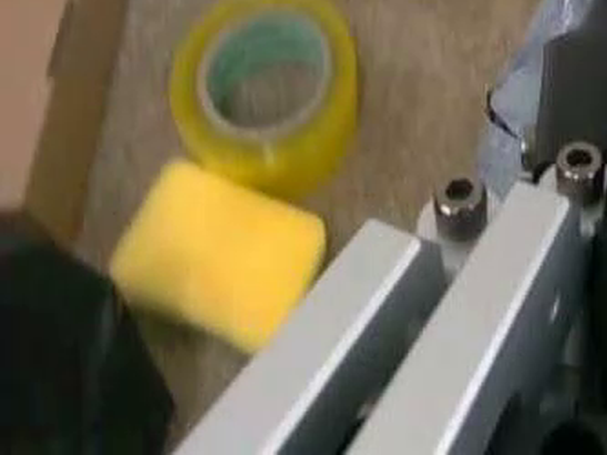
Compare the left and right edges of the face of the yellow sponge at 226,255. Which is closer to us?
right
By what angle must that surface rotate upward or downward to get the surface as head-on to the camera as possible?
turn it down by 18 degrees
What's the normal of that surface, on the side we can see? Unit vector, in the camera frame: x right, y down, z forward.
[-0.16, -0.32, -0.94]
